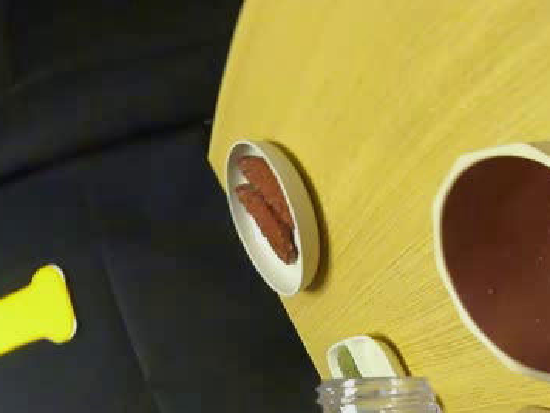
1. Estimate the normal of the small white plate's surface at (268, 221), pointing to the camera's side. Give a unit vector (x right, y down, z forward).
[-0.90, 0.22, -0.37]
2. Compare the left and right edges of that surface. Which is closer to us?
right
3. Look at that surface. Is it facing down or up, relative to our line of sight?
down
